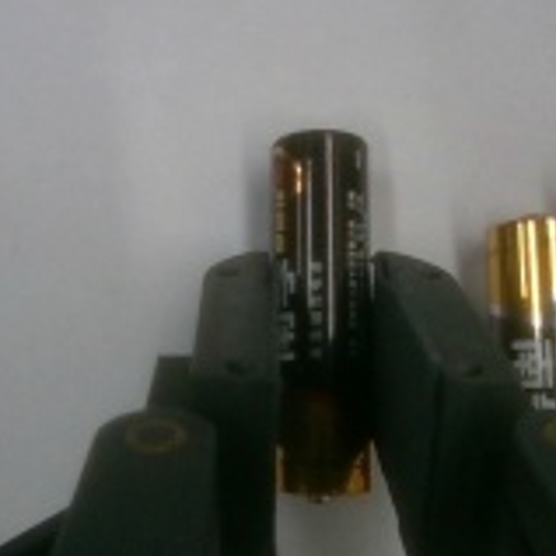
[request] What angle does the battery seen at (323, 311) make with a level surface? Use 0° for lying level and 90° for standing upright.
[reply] 3°
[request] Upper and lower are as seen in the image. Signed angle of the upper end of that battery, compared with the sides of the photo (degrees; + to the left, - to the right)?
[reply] 2
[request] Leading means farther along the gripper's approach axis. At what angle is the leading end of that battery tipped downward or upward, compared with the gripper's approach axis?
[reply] upward by 61°
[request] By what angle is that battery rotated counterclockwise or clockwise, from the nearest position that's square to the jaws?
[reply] counterclockwise by 1°
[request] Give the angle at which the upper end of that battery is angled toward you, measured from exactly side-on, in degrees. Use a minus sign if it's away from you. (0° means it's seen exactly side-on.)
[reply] -8
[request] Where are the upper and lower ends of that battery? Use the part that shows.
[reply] (317, 130) and (329, 498)
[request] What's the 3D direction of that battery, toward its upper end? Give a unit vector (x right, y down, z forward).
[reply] x=-0.02, y=-0.99, z=0.17
